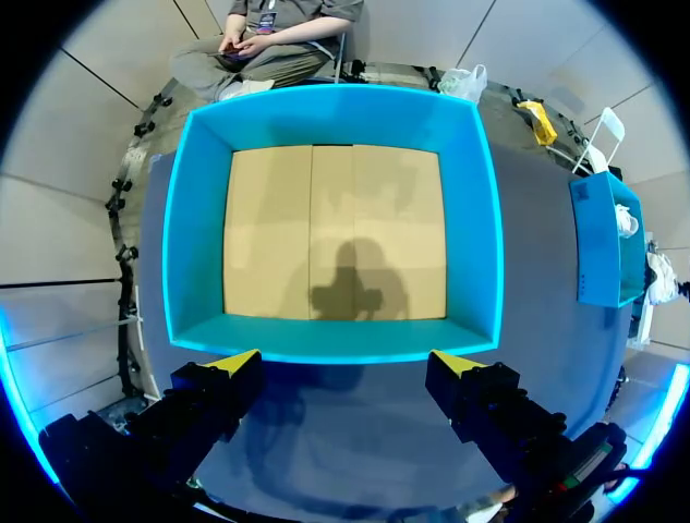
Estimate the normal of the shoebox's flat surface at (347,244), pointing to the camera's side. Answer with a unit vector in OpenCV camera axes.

x=0.00, y=-0.02, z=-1.00

